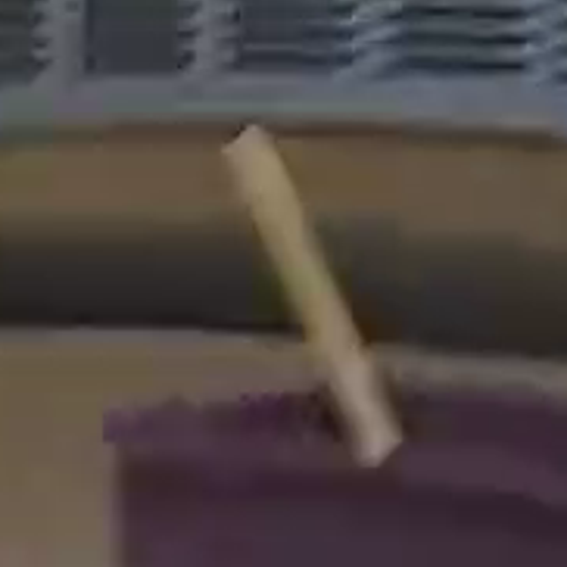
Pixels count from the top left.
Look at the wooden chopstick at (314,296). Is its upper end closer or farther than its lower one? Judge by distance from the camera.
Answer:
Farther
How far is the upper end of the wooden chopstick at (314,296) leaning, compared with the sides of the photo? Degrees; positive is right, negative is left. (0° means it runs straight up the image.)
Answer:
-24
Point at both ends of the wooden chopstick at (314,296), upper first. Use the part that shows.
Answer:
(237,133) and (387,462)
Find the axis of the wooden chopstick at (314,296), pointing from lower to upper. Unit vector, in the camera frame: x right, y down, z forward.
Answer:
(-0.27, -0.70, 0.66)
